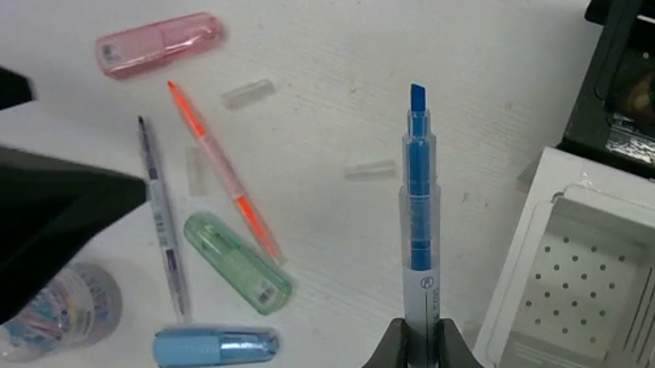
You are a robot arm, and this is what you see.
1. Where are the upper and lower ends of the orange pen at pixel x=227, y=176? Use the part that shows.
x=170, y=81 and x=278, y=261
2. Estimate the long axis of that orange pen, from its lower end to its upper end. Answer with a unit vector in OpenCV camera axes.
(-0.50, -0.84, 0.20)
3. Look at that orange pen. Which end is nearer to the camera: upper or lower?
lower
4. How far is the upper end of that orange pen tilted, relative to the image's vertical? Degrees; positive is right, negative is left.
-31
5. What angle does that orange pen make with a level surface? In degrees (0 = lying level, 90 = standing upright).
0°
